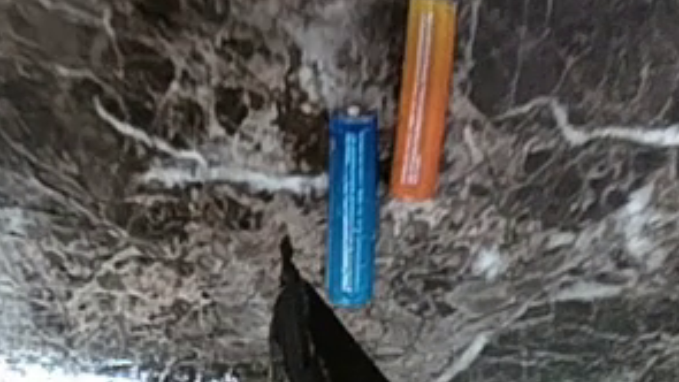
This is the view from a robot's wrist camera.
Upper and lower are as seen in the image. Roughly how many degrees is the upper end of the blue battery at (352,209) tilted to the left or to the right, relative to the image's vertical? 0°
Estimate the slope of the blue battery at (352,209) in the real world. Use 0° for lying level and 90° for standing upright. 1°
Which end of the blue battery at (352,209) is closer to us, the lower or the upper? Upper
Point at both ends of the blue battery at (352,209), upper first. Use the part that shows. (352,113) and (350,305)
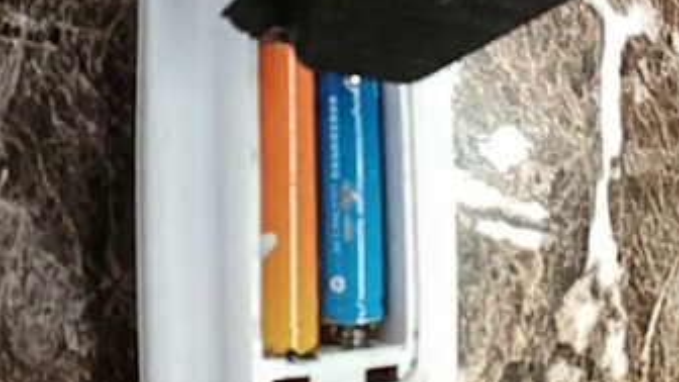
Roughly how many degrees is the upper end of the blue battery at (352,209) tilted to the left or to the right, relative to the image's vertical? 1° left
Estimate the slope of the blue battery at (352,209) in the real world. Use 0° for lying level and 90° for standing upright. 1°
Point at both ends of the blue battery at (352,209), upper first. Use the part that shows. (348,75) and (353,344)
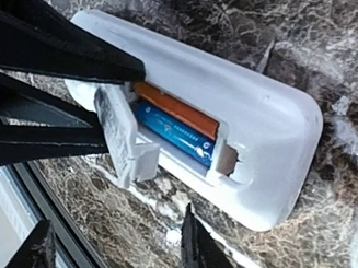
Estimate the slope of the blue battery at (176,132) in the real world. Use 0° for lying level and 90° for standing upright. 0°
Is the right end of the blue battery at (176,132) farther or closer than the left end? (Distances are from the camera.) Closer
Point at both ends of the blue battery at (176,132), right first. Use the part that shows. (215,157) and (137,107)
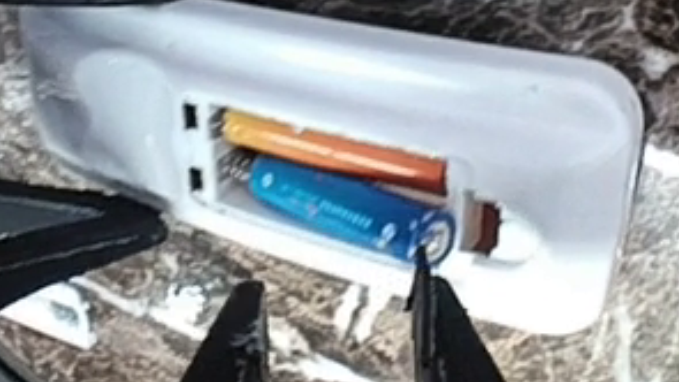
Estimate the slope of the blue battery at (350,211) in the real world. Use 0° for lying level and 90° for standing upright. 7°
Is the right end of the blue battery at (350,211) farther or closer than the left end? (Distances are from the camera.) Closer
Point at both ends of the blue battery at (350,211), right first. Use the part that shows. (453,246) and (247,172)
